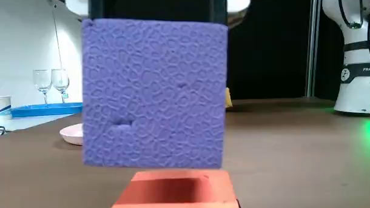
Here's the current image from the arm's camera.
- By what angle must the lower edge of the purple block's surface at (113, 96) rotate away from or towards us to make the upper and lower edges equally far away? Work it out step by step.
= Normal (right, down, forward): (-0.06, 0.03, -1.00)
Result: 0 deg
